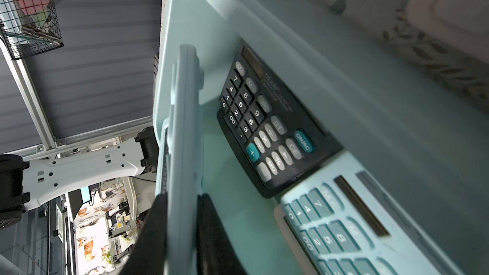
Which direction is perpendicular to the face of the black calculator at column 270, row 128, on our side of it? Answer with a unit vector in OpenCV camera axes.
(-0.81, 0.34, -0.48)

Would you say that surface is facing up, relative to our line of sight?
No

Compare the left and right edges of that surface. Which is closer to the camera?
Right

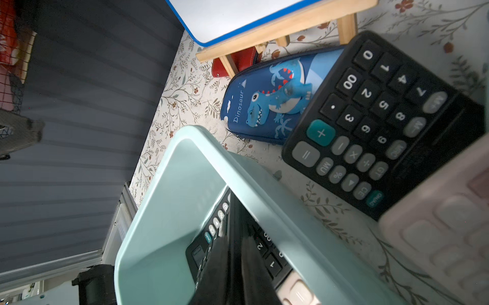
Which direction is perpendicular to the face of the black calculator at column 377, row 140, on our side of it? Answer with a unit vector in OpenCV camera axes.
(-0.04, 0.23, -0.97)

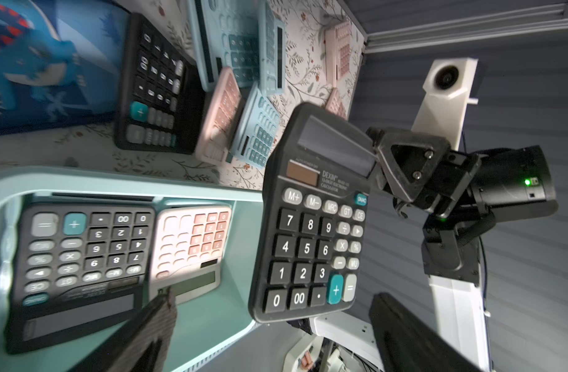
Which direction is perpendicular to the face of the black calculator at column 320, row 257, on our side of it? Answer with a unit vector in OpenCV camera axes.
(0.62, 0.05, -0.78)

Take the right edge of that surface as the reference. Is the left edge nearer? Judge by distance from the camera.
Yes

